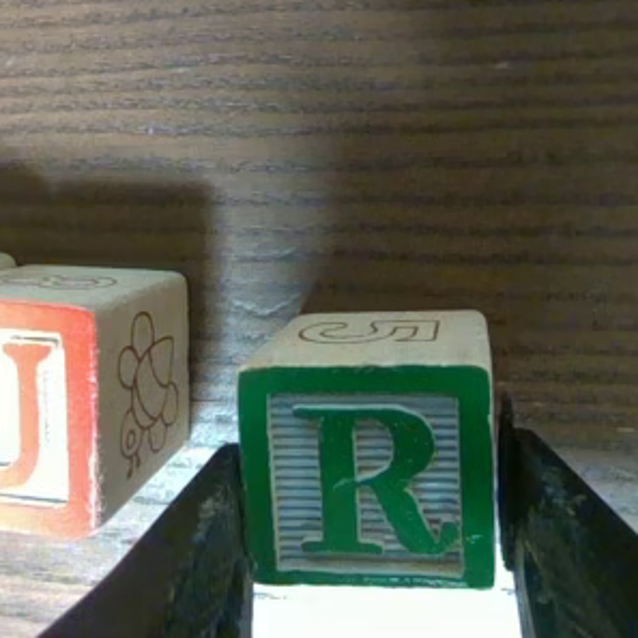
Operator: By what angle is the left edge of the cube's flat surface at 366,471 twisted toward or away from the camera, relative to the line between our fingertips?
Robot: 7 degrees away from the camera
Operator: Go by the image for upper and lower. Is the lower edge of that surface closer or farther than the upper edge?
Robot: farther
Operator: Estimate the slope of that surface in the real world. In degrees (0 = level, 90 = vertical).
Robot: 2 degrees
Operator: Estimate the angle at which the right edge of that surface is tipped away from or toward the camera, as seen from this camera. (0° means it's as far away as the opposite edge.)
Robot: 8 degrees toward the camera
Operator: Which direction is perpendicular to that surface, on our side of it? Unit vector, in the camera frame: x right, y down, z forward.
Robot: x=-0.19, y=0.17, z=-0.97
